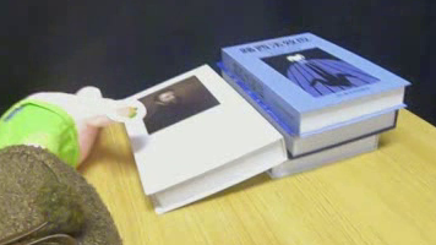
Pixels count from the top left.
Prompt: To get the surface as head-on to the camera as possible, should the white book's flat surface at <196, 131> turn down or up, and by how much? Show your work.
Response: Normal (right, down, forward): [-0.28, -0.77, -0.57]
Result: Turn it down by 53°.

